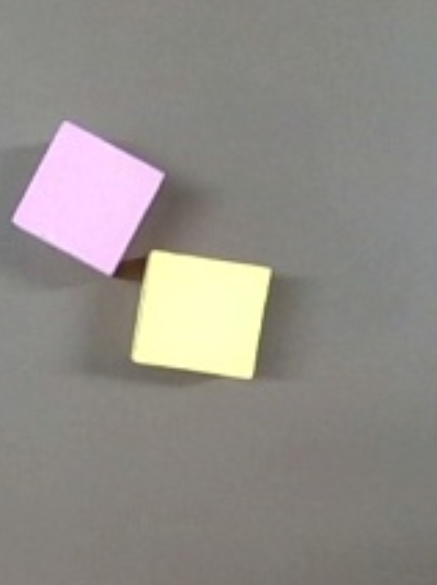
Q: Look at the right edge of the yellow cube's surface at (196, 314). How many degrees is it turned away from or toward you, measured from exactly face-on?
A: 5° away from me
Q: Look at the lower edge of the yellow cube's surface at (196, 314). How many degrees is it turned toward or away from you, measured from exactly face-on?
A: 1° toward me
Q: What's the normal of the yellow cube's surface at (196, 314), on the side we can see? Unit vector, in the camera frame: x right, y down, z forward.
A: (0.10, -0.03, -0.99)
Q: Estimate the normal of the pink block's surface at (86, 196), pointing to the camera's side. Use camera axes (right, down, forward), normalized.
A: (0.10, 0.00, -0.99)
